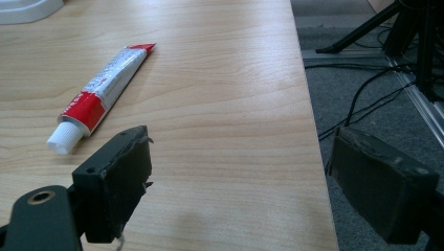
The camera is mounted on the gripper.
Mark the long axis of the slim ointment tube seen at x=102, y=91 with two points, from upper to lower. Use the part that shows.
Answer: x=146, y=38 and x=53, y=150
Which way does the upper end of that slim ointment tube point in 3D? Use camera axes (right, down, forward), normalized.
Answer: (0.17, -0.72, 0.67)
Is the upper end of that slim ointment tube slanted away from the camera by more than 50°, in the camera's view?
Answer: no
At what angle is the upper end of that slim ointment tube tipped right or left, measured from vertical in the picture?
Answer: 40° right
